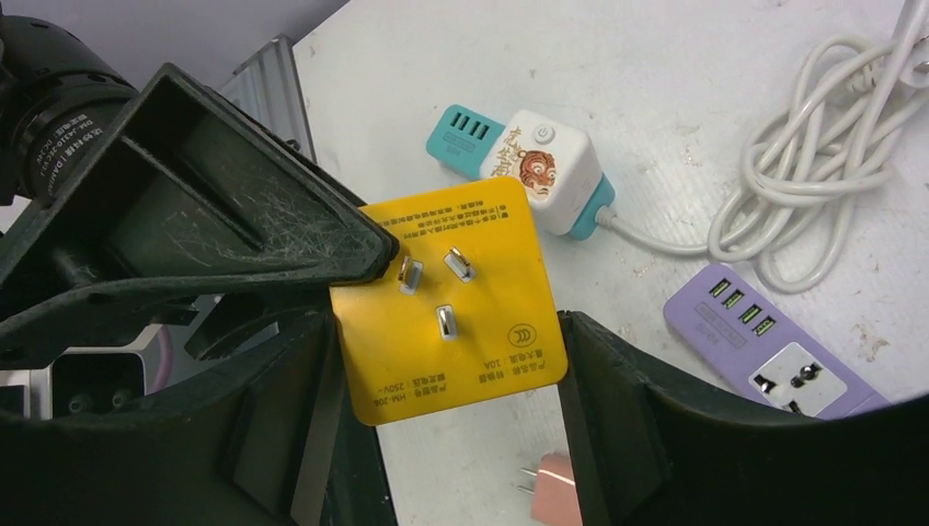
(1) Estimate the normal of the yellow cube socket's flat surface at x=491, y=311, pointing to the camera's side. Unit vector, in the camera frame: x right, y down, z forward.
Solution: (0.04, -0.15, -0.99)
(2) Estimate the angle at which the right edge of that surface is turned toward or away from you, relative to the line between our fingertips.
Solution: 2° away
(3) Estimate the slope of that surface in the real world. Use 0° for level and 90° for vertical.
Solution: 30°
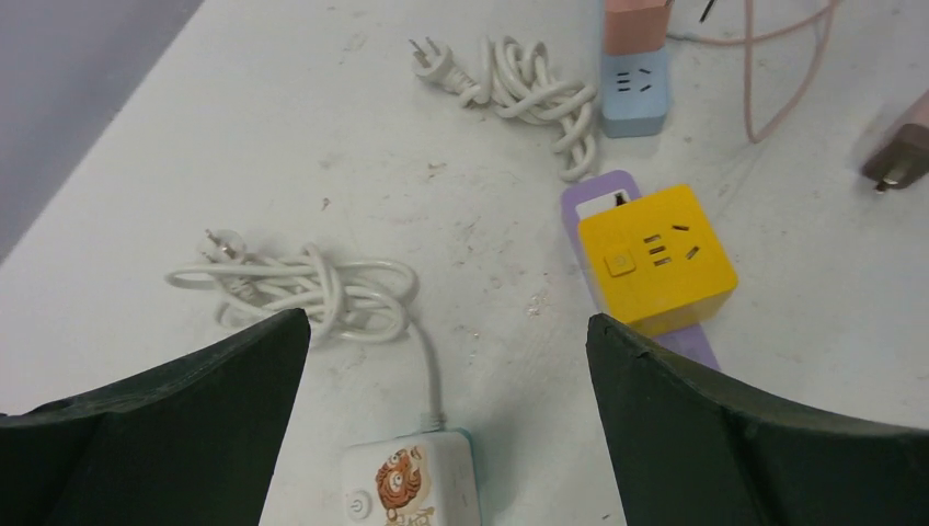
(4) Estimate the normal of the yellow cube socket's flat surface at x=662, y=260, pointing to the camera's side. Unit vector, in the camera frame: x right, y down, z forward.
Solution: (-0.27, -0.31, -0.91)
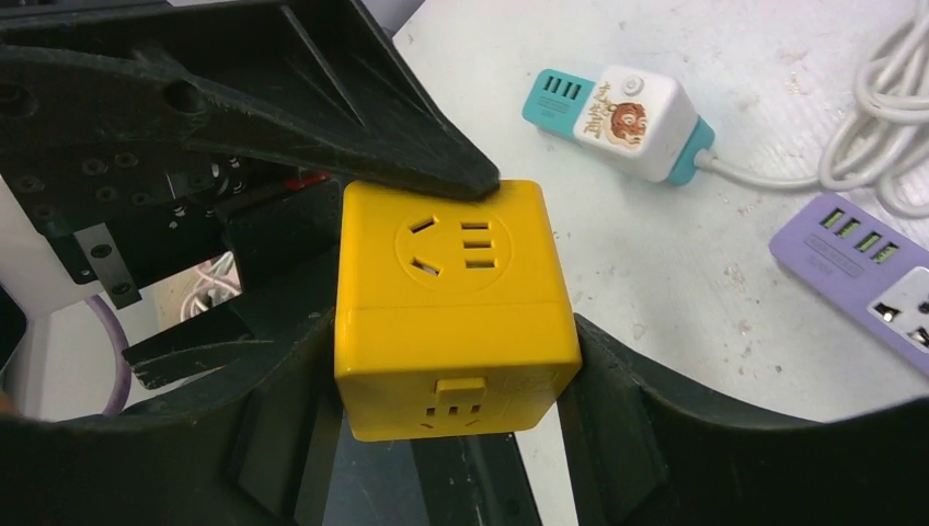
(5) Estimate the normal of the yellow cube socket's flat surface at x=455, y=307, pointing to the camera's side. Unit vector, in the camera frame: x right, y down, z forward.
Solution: (0.13, -0.53, -0.84)
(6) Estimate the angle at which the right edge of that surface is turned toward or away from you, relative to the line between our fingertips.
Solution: 7° away
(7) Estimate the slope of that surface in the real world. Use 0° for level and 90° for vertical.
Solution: 52°
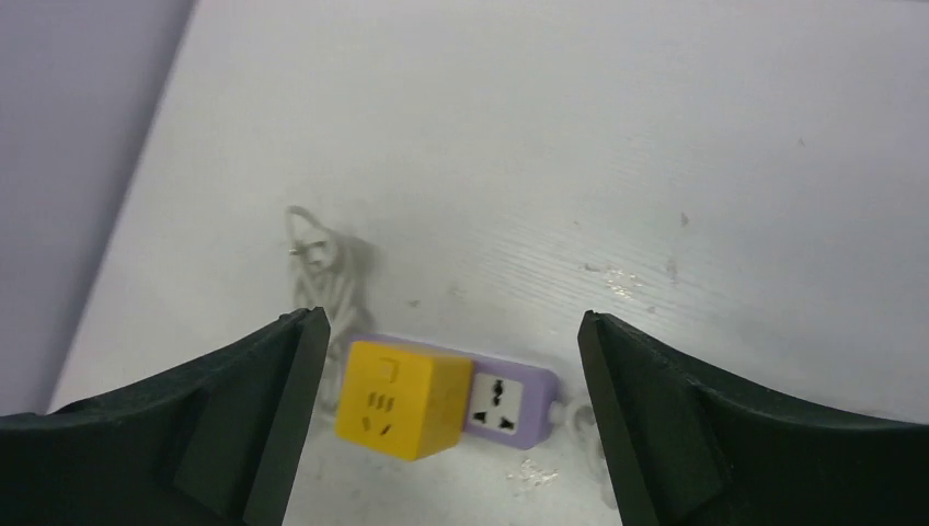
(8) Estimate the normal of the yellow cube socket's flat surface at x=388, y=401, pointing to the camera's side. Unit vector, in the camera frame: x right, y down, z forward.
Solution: (-0.39, -0.19, -0.90)
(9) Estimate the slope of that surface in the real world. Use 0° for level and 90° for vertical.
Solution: 4°
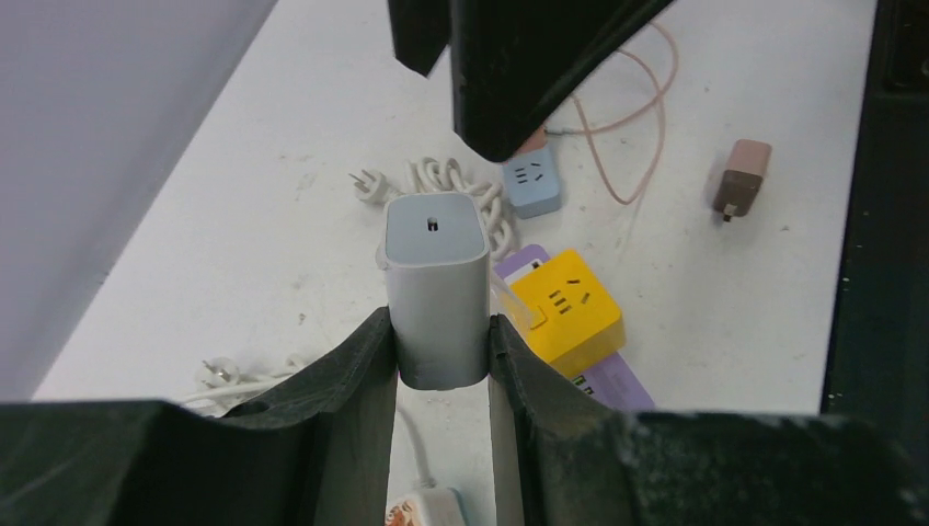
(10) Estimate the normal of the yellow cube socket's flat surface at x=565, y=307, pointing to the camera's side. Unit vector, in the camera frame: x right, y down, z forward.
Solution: (-0.30, -0.41, -0.86)
